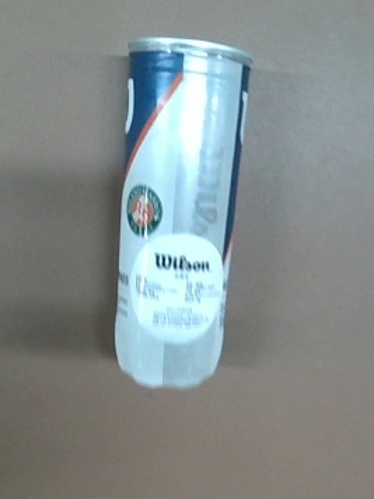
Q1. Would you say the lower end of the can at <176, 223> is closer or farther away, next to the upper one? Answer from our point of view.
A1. farther away

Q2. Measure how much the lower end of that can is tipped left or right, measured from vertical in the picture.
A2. 4 deg left

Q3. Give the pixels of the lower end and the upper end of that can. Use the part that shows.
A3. <165, 387> and <190, 39>

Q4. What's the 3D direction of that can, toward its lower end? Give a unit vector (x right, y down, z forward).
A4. [-0.08, 0.98, 0.18]

